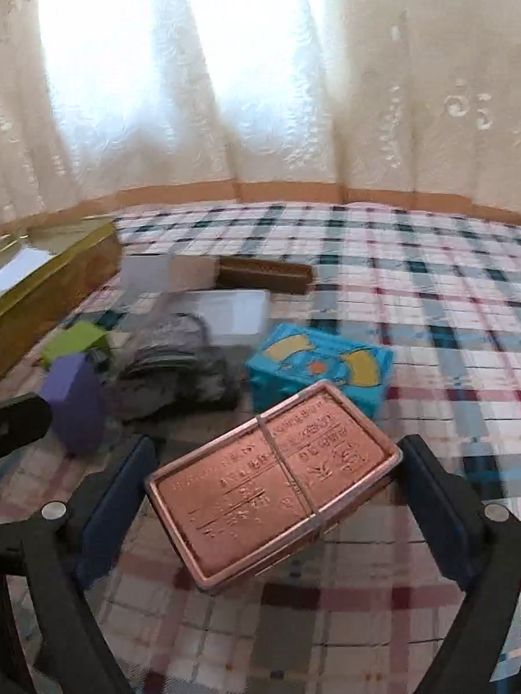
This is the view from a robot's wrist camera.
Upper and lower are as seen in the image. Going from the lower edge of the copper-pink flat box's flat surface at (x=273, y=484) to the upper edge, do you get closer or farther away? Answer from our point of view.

farther away

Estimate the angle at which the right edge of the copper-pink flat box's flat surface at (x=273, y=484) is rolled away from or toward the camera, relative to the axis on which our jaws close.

toward by 3°

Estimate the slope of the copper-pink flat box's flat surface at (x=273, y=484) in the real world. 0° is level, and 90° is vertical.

6°

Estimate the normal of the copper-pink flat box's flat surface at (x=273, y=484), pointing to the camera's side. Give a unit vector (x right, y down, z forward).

[-0.07, -0.71, -0.70]

